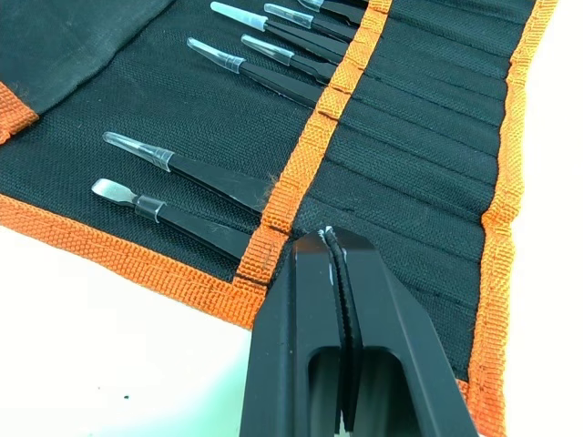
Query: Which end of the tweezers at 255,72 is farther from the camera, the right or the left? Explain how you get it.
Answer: Ends: right 318,99; left 186,43
Axis, left to right (right, down, forward): (0.89, 0.44, -0.15)
Result: left
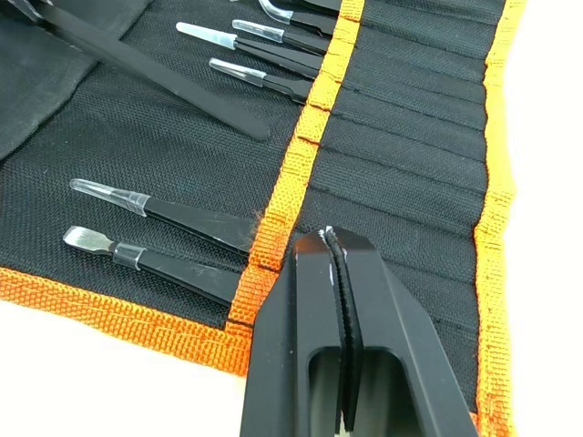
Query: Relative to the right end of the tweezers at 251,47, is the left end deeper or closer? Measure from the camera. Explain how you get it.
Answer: Ends: left 176,25; right 320,68
Axis, right to left (right, down, forward): (-0.94, -0.32, 0.07)
Result: deeper
